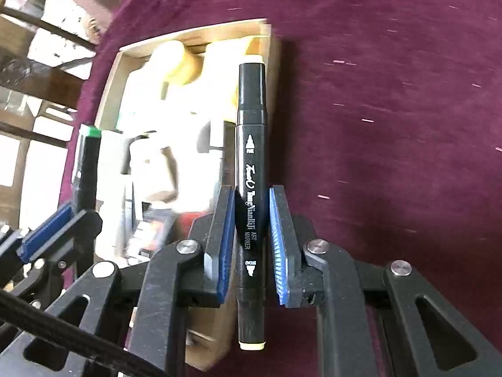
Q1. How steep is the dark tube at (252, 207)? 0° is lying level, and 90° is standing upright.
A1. 6°

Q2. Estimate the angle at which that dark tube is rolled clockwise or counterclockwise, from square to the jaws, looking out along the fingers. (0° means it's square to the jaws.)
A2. 0°

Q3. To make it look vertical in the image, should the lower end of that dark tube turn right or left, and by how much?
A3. 0°

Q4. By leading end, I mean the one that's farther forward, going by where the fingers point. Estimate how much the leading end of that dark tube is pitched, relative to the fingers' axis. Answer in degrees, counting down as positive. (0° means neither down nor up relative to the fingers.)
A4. -65

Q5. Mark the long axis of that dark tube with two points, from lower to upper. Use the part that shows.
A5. (252, 349) and (253, 63)

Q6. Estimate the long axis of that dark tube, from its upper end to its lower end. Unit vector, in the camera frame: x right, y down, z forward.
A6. (0.00, 1.00, 0.04)

